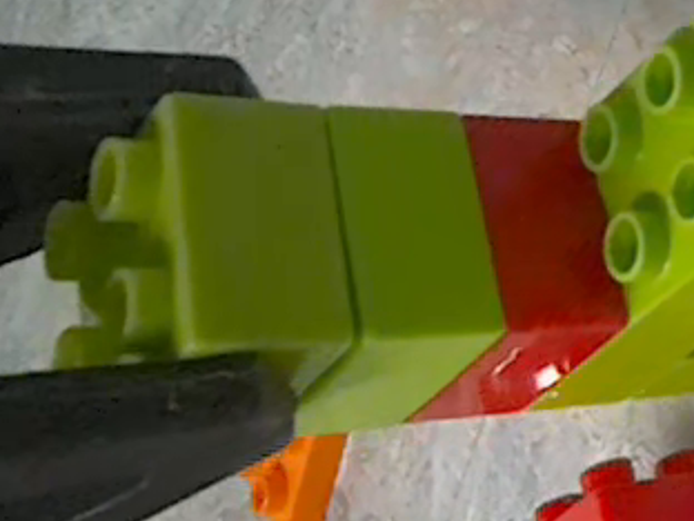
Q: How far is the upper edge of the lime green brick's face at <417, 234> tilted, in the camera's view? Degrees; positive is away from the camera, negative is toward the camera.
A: 28
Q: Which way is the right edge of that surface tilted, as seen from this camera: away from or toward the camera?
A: away
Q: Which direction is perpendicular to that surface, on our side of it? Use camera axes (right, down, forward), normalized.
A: x=0.28, y=-0.43, z=-0.86
